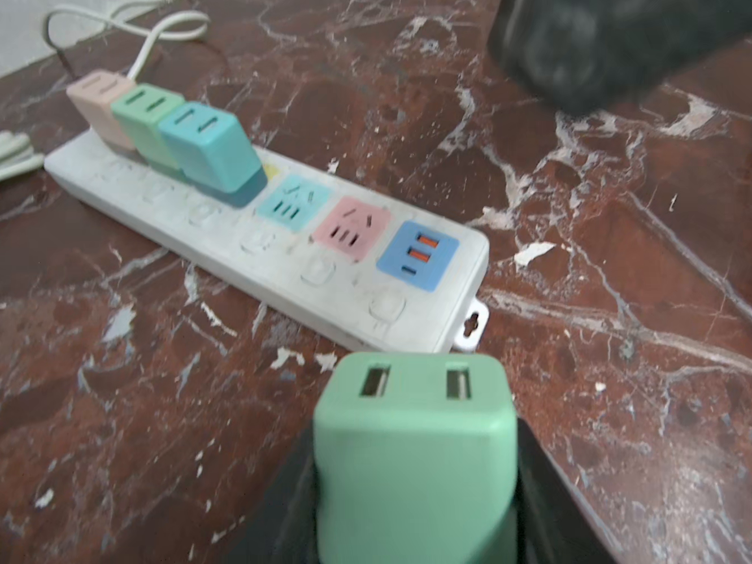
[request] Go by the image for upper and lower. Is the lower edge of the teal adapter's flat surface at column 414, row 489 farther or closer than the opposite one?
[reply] Farther.
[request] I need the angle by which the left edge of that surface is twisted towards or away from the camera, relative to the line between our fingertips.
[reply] 4° away.
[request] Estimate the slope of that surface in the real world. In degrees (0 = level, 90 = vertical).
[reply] 46°.
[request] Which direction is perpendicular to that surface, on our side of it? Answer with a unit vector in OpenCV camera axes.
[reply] [-0.18, 0.25, -0.95]
